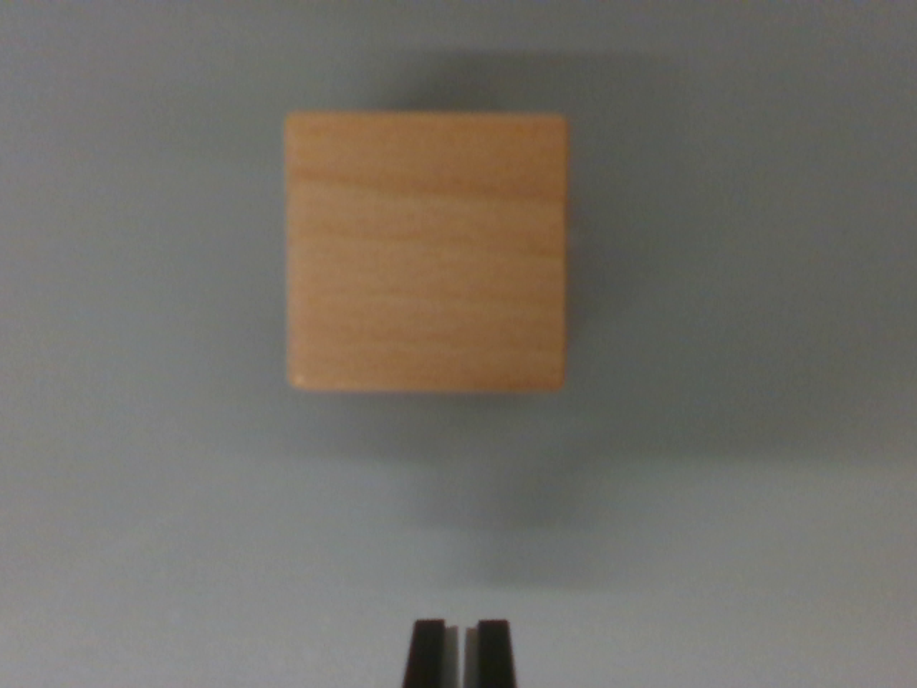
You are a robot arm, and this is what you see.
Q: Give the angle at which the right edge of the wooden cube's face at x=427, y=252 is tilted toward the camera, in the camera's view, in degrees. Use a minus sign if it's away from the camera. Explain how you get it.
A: Normal (right, down, forward): [-0.01, 0.05, -1.00]
Result: 2
